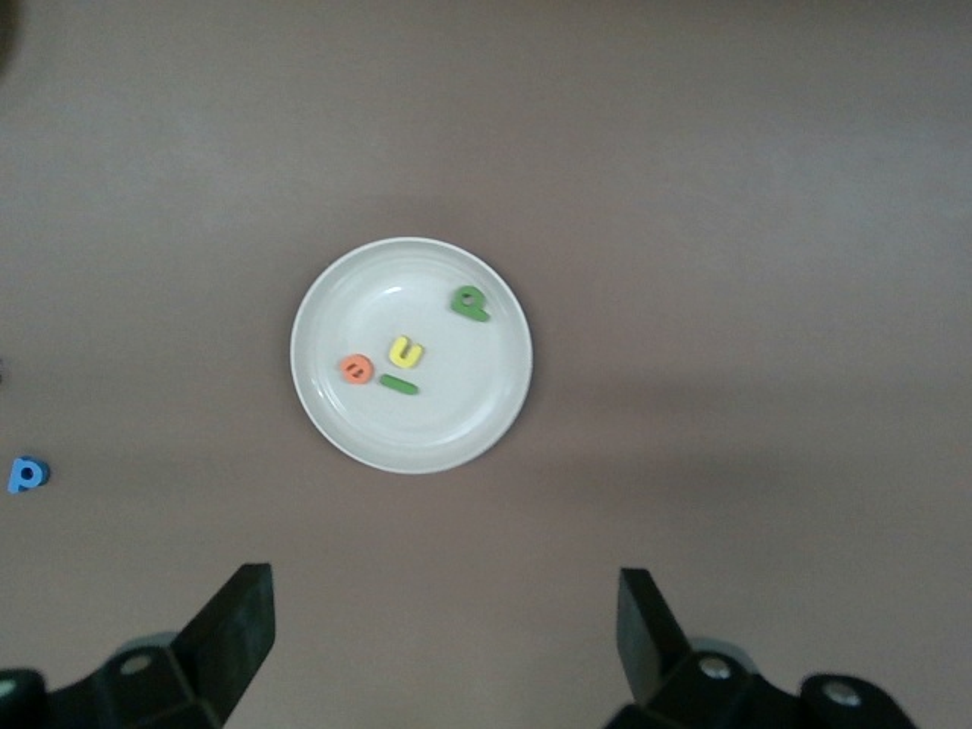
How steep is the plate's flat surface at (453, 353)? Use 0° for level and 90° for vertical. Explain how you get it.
Normal (right, down, forward): (0.04, 0.18, -0.98)
Up: (0.04, 0.17, -0.98)
Result: 0 degrees
